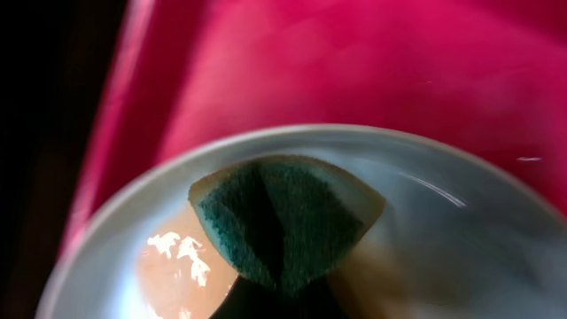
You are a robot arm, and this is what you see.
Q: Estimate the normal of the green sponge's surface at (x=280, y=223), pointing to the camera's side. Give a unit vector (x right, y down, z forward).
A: [0.12, -0.42, -0.90]
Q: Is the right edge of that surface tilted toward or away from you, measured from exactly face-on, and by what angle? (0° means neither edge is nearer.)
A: away by 7 degrees
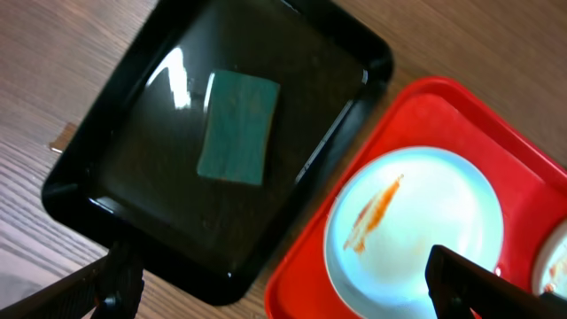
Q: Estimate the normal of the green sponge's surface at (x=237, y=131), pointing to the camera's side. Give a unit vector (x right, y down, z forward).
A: [0.06, 0.12, -0.99]
